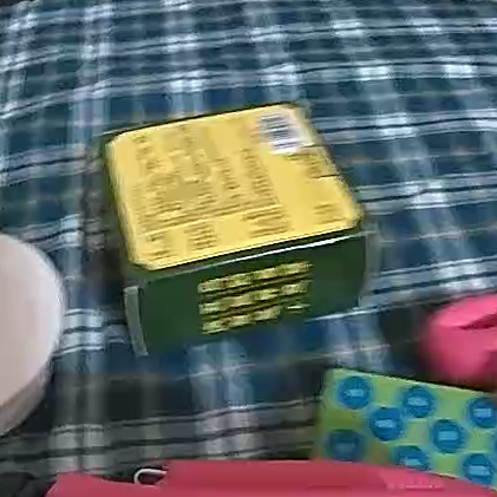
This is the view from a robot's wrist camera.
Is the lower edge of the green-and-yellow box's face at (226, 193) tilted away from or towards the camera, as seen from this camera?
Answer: towards
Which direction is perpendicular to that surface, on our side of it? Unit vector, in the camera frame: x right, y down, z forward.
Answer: [-0.02, -0.70, -0.72]
